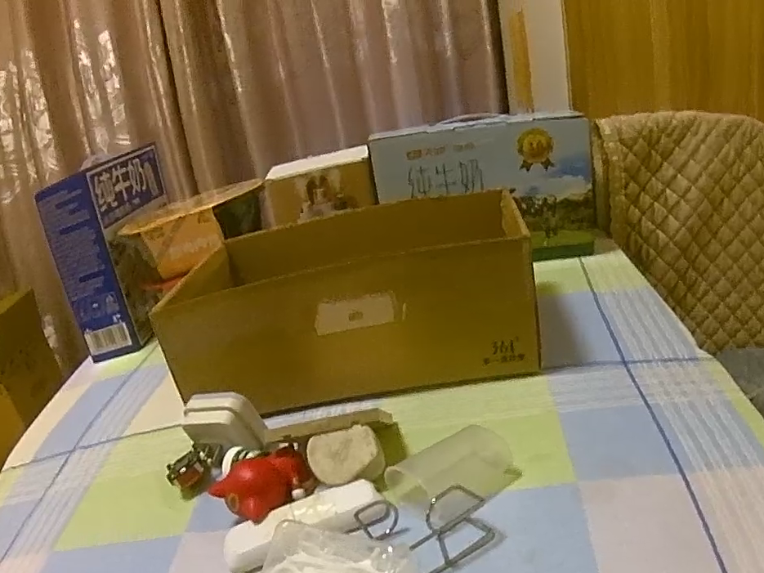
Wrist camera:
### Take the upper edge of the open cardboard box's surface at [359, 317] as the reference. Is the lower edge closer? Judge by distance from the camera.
nope

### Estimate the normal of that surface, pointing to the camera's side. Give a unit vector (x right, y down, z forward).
[-0.07, 0.35, -0.93]

